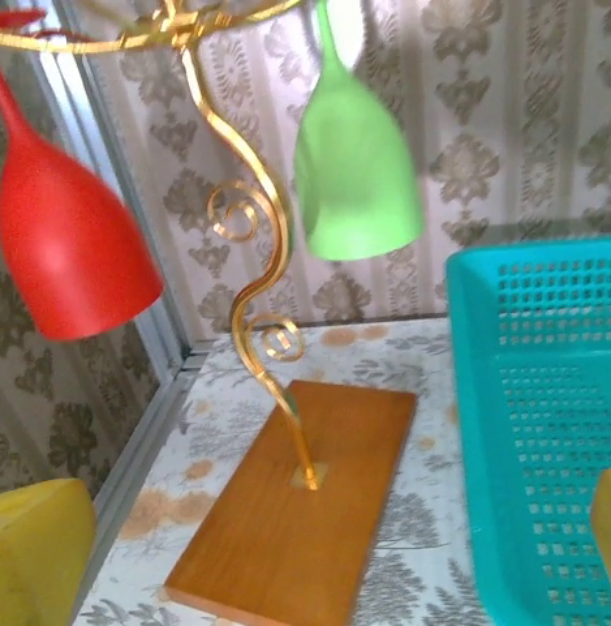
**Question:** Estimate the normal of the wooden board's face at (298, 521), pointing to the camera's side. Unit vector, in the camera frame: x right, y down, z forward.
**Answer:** (-0.15, -0.84, -0.52)

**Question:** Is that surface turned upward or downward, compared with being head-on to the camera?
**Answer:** up

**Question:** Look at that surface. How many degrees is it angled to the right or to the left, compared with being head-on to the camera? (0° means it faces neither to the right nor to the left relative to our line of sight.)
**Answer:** left by 12 deg

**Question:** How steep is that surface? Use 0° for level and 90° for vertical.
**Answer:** 2 deg

